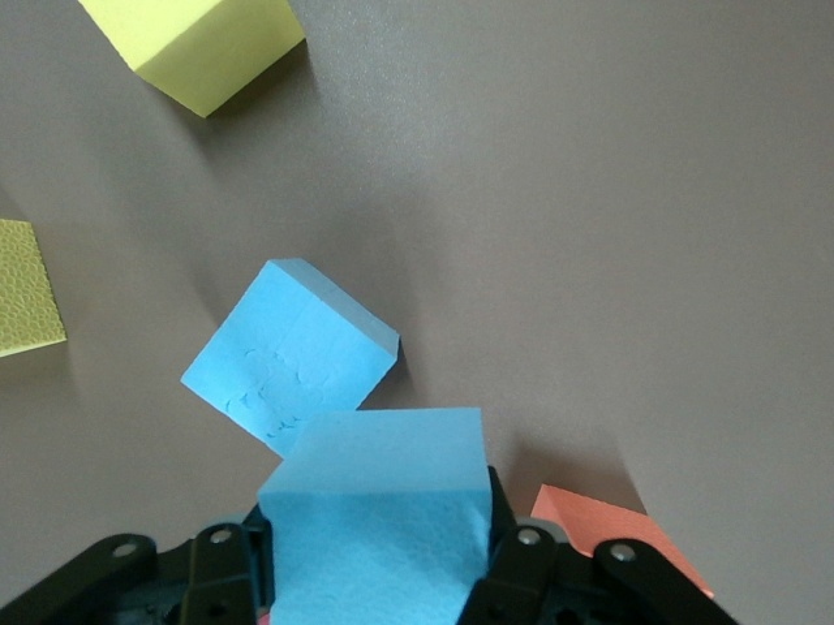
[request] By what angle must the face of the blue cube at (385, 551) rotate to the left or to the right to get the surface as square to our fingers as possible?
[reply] Turn it to the right by 3°.
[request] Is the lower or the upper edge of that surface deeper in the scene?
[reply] The lower edge.
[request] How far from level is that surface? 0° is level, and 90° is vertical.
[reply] 4°.
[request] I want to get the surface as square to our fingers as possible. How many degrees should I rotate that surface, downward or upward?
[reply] Turn it upward by 3°.
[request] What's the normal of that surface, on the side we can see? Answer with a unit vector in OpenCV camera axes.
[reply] [-0.06, 0.13, -0.99]
